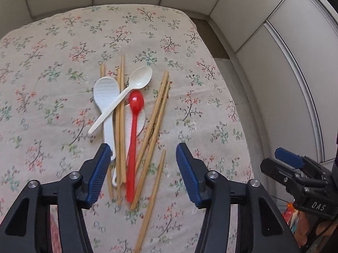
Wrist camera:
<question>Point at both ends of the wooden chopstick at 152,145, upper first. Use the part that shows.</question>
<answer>169,80 and 132,210</answer>
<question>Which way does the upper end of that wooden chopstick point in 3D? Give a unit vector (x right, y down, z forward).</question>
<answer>(0.22, -0.91, 0.34)</answer>
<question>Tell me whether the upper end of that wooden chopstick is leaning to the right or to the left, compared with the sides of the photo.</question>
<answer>Right.</answer>
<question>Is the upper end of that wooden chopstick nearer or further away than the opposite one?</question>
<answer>Further away.</answer>
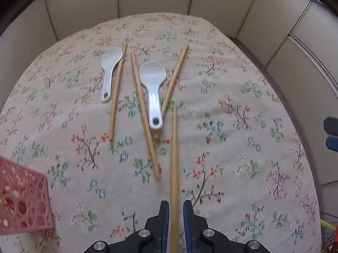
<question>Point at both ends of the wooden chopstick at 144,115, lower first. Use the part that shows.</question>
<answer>159,179 and 132,50</answer>
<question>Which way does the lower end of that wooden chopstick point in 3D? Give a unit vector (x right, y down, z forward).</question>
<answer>(0.25, 0.84, -0.48)</answer>
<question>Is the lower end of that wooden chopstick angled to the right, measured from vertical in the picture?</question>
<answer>Yes.</answer>
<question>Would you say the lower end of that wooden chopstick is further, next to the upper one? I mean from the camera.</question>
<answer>No.</answer>
